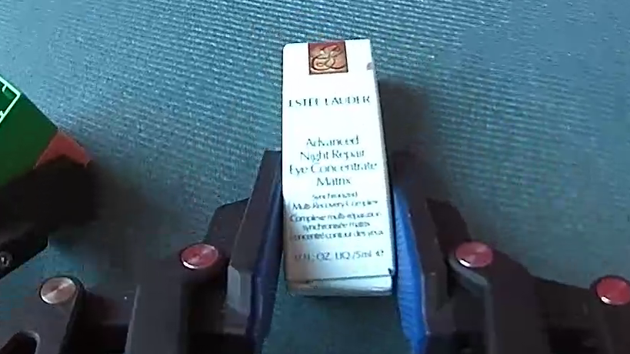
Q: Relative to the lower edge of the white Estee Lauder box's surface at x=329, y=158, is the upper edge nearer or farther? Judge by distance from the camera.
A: Farther
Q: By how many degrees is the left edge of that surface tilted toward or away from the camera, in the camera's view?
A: Away by 5 deg
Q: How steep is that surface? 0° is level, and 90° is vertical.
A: 5 deg
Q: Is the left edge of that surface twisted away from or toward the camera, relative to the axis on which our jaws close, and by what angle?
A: Away by 4 deg
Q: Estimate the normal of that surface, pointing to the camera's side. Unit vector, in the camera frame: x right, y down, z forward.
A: [-0.10, -0.30, -0.95]
